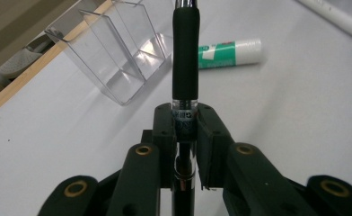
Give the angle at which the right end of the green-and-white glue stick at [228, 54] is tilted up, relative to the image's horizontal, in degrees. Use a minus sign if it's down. 8
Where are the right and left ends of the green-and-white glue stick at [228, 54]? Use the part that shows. [261, 50] and [198, 58]
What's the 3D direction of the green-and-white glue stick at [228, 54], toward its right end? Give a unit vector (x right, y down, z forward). (0.96, -0.05, -0.28)
